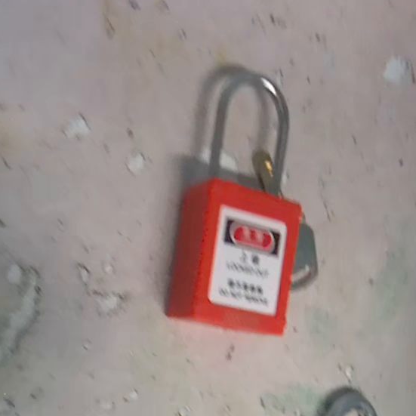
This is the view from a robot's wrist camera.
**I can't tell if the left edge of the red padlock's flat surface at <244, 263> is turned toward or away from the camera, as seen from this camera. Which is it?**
toward

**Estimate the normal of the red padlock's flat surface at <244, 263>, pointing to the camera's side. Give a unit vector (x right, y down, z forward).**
[0.51, -0.15, -0.85]

